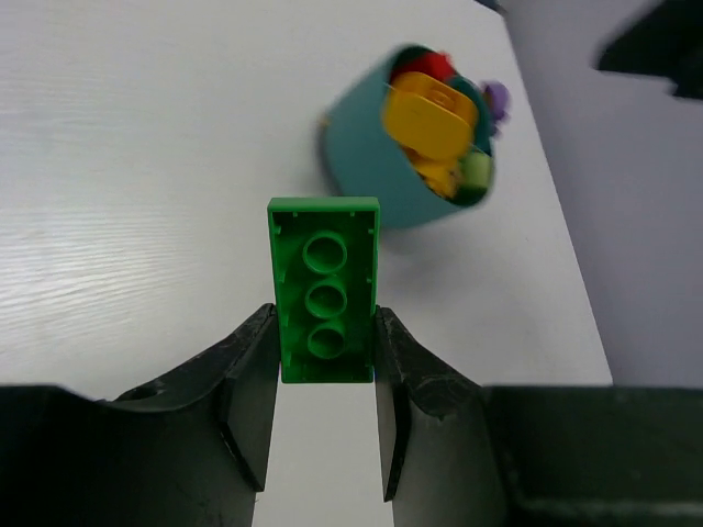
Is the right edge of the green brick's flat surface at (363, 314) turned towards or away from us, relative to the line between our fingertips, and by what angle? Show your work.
Normal (right, down, forward): x=0.02, y=0.37, z=-0.93
Line between the fingertips: x=1.00, y=0.00, z=0.01
Result: away by 1 degree
